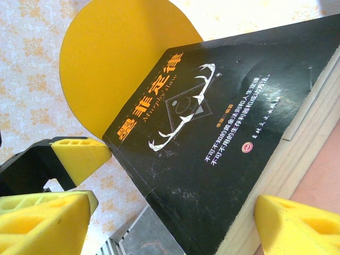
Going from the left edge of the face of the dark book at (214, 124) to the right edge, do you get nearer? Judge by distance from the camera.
Yes
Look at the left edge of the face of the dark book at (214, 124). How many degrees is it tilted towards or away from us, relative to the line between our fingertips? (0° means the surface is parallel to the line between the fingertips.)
41 degrees away from us
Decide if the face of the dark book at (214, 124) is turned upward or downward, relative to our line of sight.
Upward
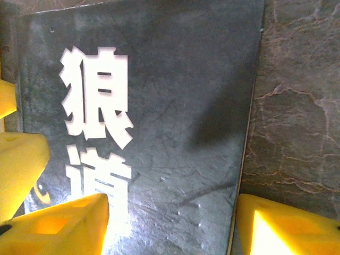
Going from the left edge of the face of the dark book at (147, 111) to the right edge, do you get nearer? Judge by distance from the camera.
Yes
